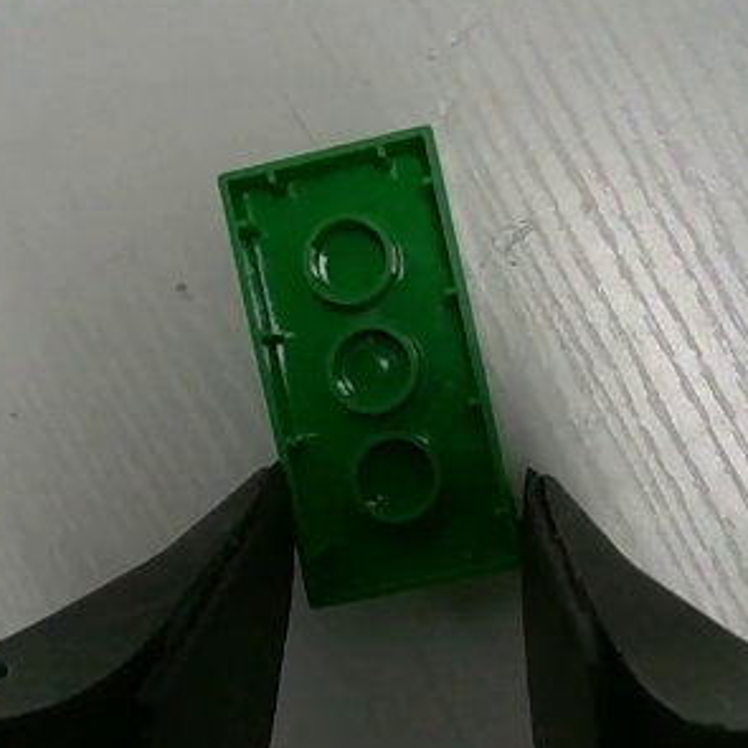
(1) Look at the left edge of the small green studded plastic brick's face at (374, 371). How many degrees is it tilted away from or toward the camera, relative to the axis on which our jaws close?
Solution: 1 degree away
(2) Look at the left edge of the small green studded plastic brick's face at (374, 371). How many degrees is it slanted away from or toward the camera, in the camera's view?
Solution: 5 degrees away
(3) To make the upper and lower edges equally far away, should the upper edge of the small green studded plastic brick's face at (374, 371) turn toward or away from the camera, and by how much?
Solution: turn it 1 degree toward the camera
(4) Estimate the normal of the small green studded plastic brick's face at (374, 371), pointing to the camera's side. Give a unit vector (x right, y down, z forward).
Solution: (-0.09, -0.02, -1.00)
